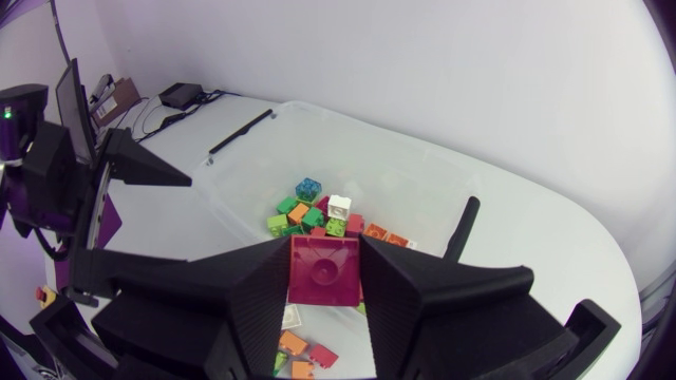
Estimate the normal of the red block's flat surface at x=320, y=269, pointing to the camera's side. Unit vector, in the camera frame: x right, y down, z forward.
x=0.08, y=-0.11, z=-0.99
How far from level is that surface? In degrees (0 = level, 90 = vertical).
34°.
